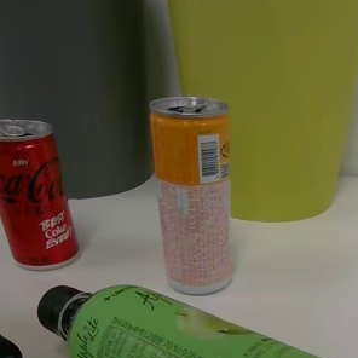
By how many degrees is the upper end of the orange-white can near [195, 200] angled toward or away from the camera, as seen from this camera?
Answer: Toward by 23 deg.
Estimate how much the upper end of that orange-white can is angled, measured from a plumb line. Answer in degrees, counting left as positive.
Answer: 0
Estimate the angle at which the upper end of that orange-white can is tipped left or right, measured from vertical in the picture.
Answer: Left by 4 deg.
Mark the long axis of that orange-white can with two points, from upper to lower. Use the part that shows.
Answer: [189, 97] and [201, 293]
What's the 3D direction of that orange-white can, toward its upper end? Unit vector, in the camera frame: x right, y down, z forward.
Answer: (-0.05, -0.94, -0.34)
